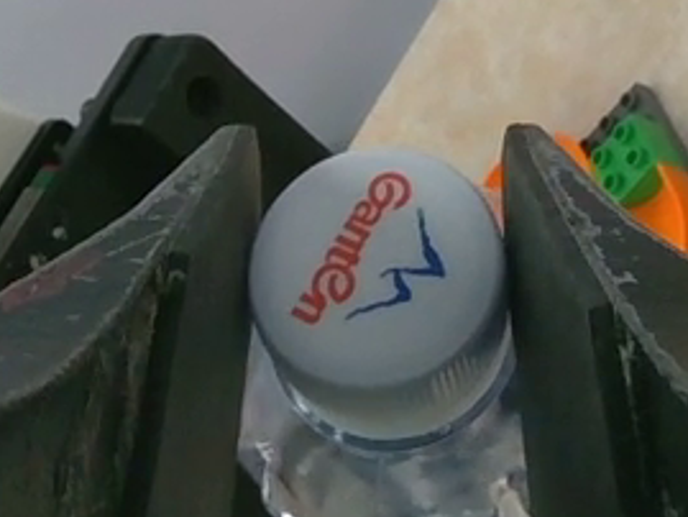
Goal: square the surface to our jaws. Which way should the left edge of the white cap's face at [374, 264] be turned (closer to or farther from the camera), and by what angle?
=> turn it 3° closer to the camera
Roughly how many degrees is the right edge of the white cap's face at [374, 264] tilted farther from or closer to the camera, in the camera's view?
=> 4° closer
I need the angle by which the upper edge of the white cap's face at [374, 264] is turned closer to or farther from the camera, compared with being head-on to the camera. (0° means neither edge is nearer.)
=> 18° farther
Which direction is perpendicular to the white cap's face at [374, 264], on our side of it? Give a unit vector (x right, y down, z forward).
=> [-0.09, -0.32, -0.94]
